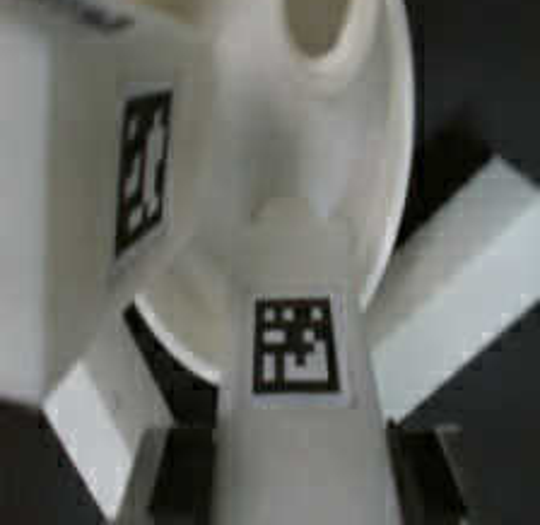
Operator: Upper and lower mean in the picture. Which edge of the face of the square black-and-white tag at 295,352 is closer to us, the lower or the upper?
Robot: Lower.
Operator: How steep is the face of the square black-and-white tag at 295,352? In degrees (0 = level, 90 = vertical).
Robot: 75 deg.
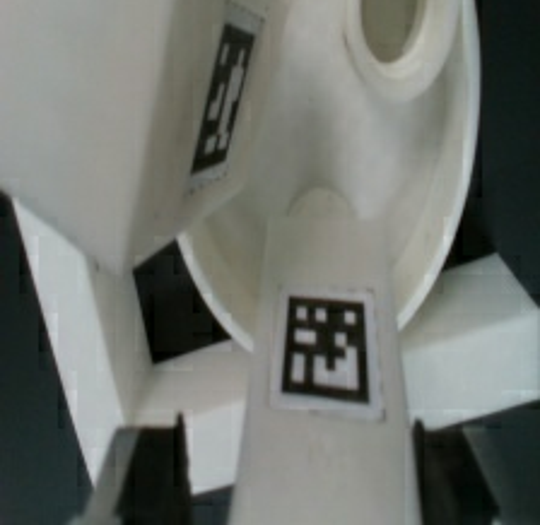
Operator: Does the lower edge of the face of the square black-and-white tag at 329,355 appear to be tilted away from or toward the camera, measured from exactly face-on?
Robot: Toward.
